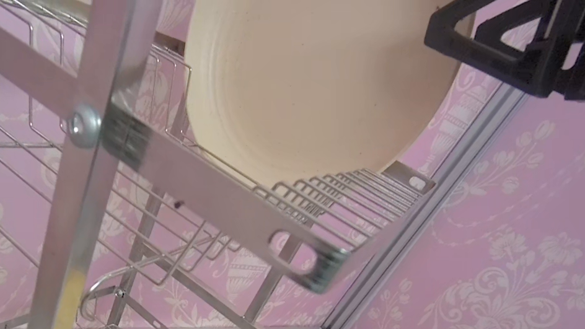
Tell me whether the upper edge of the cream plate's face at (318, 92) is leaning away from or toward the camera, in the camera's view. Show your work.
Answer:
Normal (right, down, forward): [-0.01, -0.10, -0.99]
Result: Away from the camera.
